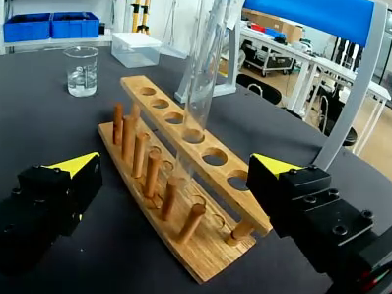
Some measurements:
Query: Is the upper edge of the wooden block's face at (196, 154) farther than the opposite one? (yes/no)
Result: yes
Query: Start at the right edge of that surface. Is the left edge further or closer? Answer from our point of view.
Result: closer
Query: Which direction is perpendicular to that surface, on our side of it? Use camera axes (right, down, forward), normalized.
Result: [0.17, -0.73, -0.66]
